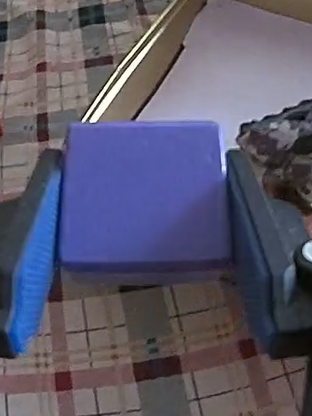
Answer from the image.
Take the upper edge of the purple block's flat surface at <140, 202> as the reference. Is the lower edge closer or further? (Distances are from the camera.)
closer
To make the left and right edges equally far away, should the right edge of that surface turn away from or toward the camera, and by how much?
turn it 4° away from the camera
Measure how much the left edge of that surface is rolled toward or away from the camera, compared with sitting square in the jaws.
4° away from the camera
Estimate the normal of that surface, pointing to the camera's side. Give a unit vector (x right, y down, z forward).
(-0.03, -0.28, -0.96)
